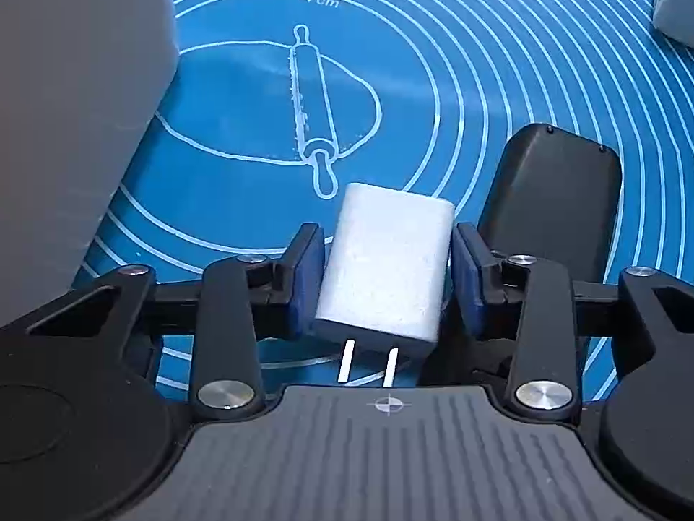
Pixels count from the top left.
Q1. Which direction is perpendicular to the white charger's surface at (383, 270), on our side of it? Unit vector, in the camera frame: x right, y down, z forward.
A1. (0.00, -0.43, -0.90)

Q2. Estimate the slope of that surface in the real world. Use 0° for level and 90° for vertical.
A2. 3°

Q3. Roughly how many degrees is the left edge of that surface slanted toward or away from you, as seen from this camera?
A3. Toward by 3°

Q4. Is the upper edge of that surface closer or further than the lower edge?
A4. Further

